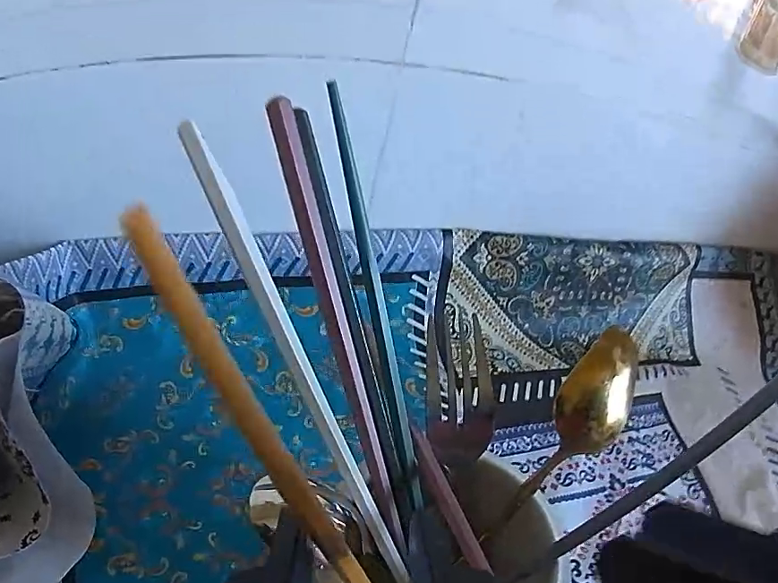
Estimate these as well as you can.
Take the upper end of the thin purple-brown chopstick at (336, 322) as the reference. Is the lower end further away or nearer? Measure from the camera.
Further away
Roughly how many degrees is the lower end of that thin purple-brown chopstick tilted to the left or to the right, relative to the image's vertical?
Right by 15 degrees
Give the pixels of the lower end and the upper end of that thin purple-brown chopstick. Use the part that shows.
(399, 548) and (275, 97)
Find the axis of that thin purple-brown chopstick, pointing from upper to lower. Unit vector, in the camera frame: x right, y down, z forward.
(0.23, 0.95, 0.22)
